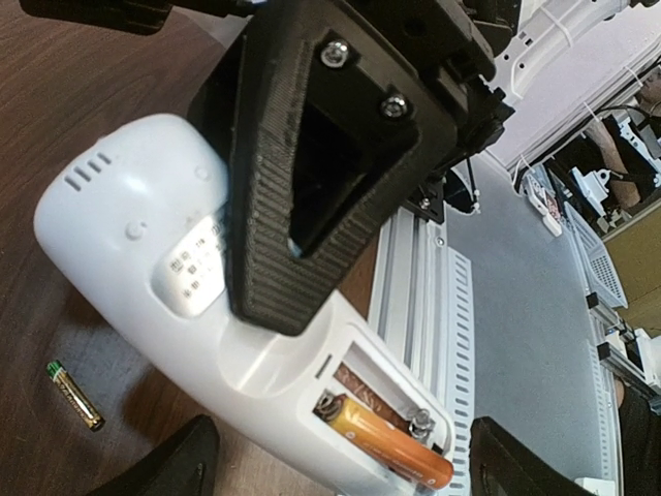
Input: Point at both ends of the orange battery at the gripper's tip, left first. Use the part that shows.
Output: (x=330, y=404) and (x=449, y=482)
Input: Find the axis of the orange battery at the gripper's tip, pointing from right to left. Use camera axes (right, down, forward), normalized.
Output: (-0.74, -0.66, -0.09)
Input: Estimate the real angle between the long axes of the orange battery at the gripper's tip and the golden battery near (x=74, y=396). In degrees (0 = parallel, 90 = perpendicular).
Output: 7 degrees
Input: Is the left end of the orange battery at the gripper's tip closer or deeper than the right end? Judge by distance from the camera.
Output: closer
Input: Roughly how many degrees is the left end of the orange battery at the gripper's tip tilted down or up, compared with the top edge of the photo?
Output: 33 degrees up
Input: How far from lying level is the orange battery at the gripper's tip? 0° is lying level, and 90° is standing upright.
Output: 2 degrees
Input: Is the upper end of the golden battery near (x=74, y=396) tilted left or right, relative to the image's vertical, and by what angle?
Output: 39 degrees left
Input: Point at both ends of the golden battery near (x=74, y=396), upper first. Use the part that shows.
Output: (x=49, y=362) and (x=101, y=427)
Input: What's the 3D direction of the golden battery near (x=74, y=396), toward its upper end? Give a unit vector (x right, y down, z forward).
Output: (-0.69, -0.73, 0.00)
